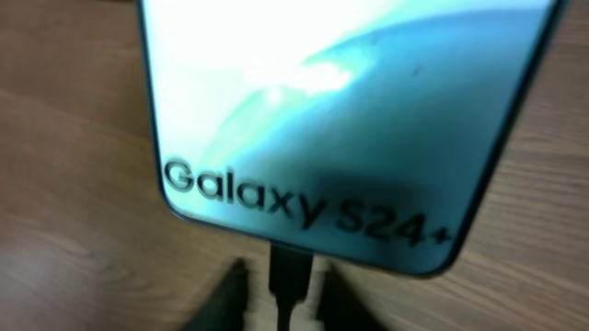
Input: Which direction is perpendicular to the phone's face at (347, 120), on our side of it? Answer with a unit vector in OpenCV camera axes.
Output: (-0.24, 0.37, -0.90)
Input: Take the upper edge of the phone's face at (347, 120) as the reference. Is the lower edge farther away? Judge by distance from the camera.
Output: yes
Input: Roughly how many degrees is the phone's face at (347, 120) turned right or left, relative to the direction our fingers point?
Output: 14 deg left
